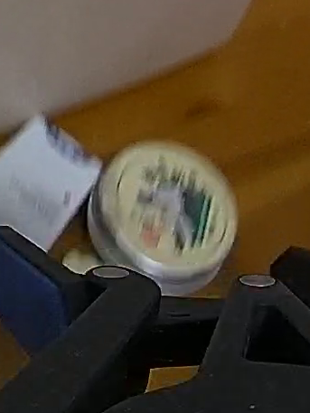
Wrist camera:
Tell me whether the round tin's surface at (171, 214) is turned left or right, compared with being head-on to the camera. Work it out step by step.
Normal (right, down, forward): (0.37, -0.52, -0.77)
Result: right

